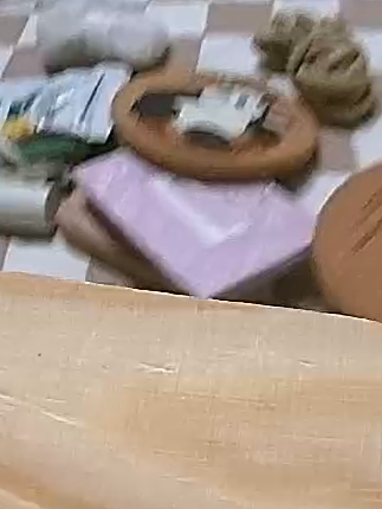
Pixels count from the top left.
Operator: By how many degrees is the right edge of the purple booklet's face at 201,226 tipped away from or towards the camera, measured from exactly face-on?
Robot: away from the camera by 3 degrees
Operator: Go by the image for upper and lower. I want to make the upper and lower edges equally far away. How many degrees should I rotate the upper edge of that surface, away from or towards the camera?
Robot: turn it towards the camera by 51 degrees
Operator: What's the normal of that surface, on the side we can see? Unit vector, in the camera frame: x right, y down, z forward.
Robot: x=0.03, y=-0.76, z=-0.65
